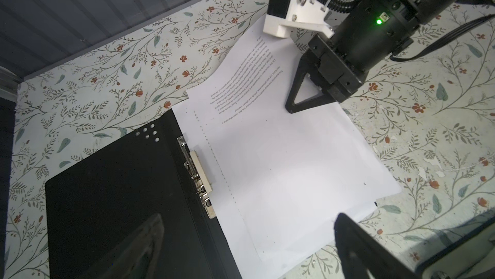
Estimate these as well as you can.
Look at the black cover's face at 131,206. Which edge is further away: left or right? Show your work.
Normal (right, down, forward): x=-0.12, y=-0.28, z=-0.95
Result: Left.
